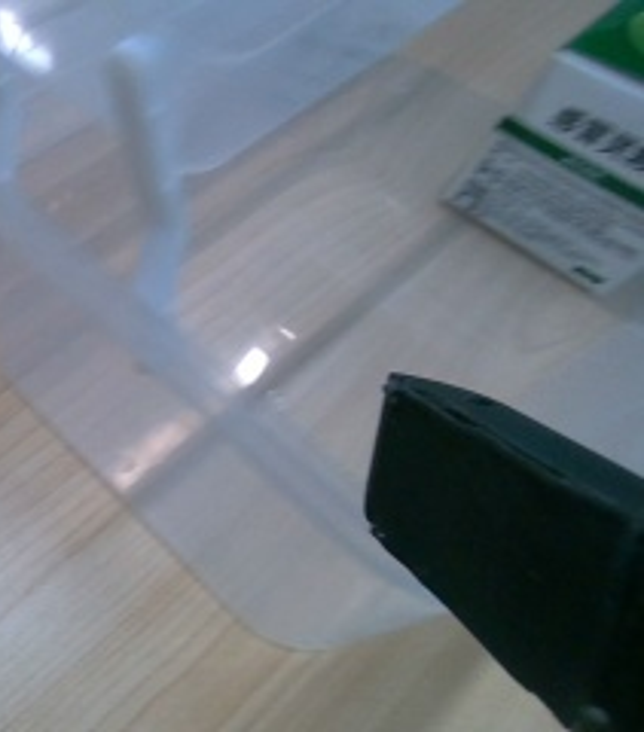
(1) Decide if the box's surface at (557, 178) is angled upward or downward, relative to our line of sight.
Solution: Down
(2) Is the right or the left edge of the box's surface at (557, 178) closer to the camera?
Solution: Right
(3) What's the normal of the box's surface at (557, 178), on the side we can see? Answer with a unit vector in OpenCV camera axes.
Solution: x=-0.54, y=0.54, z=-0.65
